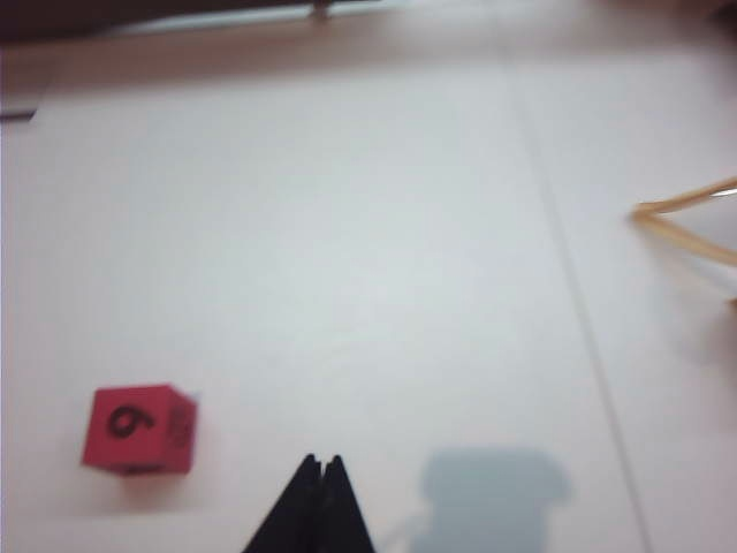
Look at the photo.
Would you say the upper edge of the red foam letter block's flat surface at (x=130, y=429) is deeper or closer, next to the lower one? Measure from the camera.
Deeper
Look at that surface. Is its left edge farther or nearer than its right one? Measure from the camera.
Farther
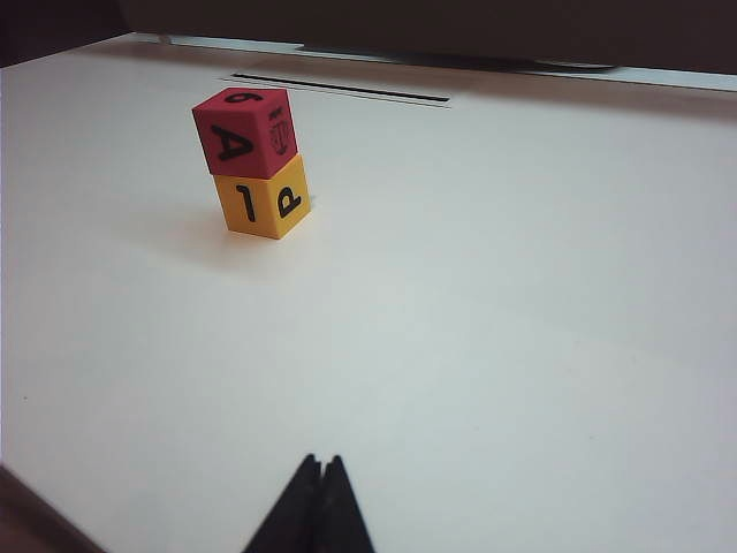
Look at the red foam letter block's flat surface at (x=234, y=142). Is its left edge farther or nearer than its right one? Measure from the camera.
Farther
